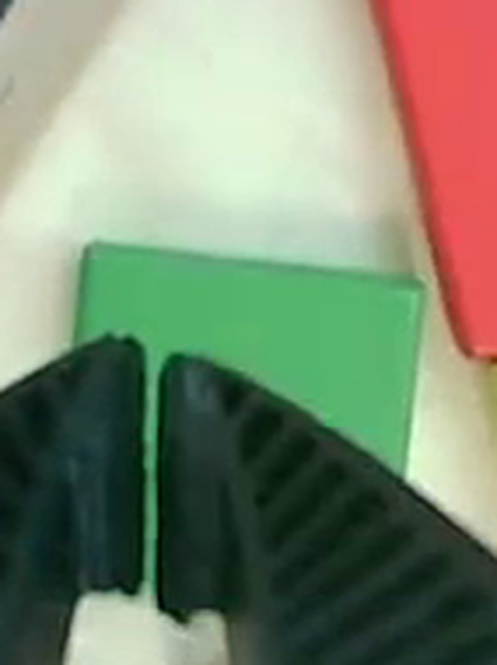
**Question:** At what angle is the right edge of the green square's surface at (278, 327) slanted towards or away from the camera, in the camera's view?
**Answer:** 3 degrees away from the camera

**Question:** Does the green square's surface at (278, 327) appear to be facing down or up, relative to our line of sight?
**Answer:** down

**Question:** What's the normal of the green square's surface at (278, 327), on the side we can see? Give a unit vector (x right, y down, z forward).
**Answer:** [0.04, 0.16, -0.99]

